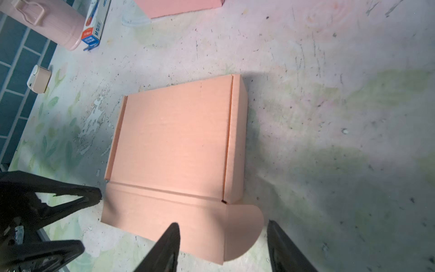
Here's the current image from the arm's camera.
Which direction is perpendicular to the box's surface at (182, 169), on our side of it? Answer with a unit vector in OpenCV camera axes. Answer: (-0.42, -0.24, -0.87)
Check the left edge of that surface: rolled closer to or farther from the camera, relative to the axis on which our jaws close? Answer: Farther.
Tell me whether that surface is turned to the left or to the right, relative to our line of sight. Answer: Left.
